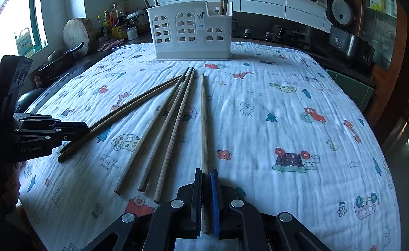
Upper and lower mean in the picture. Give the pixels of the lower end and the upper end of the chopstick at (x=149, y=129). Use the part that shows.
(x=115, y=192) and (x=189, y=69)
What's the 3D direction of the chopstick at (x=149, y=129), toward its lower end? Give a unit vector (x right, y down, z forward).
x=-0.21, y=0.68, z=-0.70
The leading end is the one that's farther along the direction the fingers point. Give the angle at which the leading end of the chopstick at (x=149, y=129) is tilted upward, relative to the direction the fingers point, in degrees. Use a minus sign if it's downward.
33
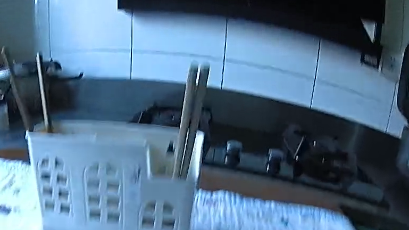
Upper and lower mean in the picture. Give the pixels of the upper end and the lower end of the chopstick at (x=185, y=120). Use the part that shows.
(x=194, y=62) and (x=174, y=178)
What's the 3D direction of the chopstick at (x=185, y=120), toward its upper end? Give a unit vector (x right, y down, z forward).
x=0.19, y=-0.77, z=-0.61
